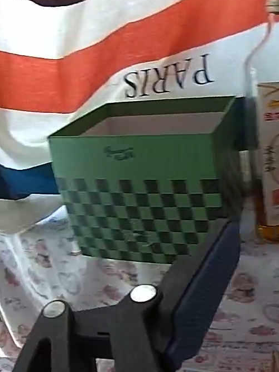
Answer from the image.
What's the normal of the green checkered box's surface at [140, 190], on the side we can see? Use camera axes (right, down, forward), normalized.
(-0.38, 0.46, -0.80)
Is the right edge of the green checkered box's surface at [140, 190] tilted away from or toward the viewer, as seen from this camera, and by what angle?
25 degrees toward the viewer
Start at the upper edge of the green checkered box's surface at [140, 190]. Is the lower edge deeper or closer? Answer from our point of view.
Deeper
